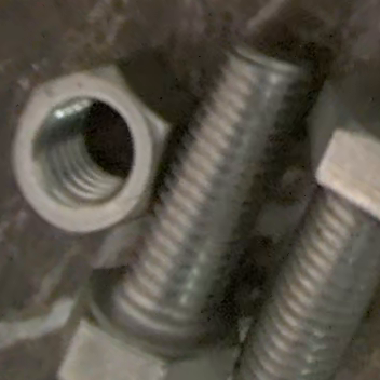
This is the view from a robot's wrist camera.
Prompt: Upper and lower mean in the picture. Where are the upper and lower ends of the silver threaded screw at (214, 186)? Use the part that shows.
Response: (270, 53) and (148, 342)

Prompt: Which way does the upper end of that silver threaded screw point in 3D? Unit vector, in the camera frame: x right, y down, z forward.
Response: [0.33, -0.87, -0.37]

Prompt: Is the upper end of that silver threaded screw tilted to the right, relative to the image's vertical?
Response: Yes

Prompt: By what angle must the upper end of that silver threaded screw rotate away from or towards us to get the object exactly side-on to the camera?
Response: Turn it away from us by 22 degrees

